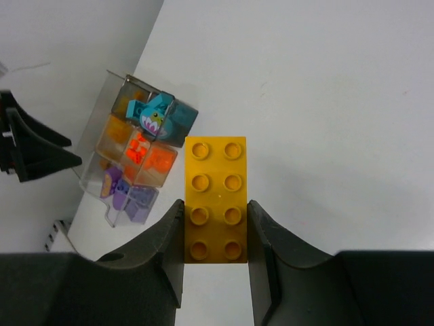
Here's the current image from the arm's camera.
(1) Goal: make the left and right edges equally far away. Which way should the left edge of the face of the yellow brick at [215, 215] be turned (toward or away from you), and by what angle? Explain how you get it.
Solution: Normal (right, down, forward): x=0.02, y=-0.18, z=-0.98
Result: turn it away from me by 1 deg
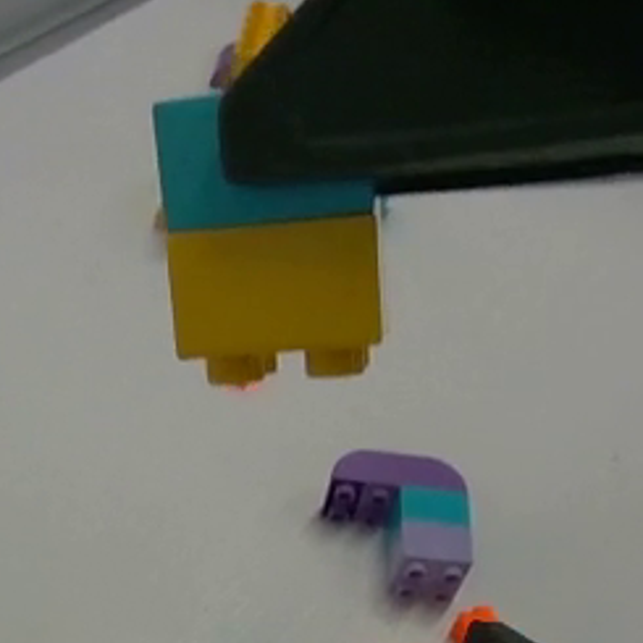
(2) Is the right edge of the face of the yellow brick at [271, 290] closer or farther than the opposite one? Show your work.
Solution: Normal (right, down, forward): x=-0.15, y=0.02, z=-0.99
Result: closer
